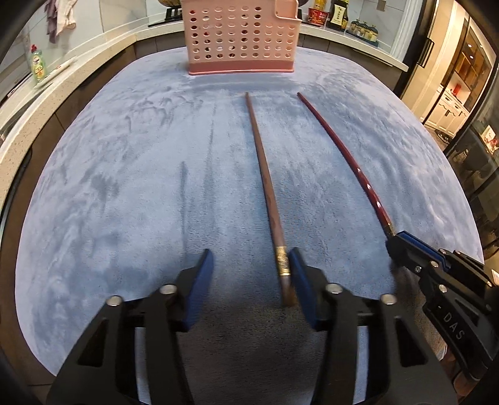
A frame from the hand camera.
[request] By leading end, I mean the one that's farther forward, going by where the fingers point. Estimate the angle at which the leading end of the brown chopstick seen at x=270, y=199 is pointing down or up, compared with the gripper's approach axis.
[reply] 45 degrees up
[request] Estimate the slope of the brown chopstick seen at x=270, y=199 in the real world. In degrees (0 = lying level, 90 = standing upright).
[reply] 0 degrees
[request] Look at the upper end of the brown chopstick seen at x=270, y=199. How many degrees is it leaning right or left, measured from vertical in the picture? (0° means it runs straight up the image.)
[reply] 11 degrees left
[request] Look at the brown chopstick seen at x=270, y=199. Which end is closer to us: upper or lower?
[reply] the lower end
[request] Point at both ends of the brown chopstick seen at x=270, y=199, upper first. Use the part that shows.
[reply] x=246, y=92 and x=289, y=306
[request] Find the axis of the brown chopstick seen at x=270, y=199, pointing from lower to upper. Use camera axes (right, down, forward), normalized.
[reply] [-0.12, -0.87, 0.49]
